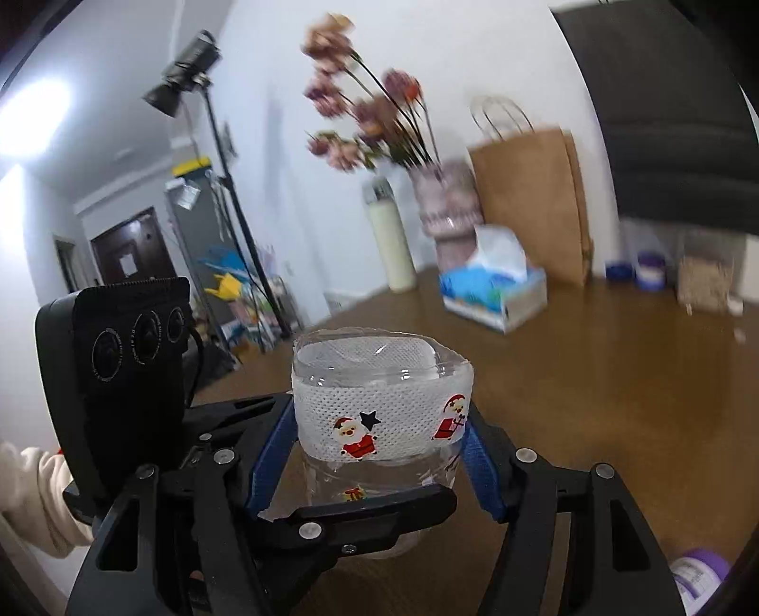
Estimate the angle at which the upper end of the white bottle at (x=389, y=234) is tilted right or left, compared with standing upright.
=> Left by 1°.
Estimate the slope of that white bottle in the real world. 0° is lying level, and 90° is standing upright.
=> 88°.
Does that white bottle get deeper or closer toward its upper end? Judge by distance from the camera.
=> Closer.
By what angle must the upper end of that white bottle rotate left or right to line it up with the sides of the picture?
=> Turn it right by 17°.
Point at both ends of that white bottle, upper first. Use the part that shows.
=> (x=372, y=179) and (x=406, y=291)
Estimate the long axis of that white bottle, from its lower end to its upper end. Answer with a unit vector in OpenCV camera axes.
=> (-0.29, -0.88, -0.37)
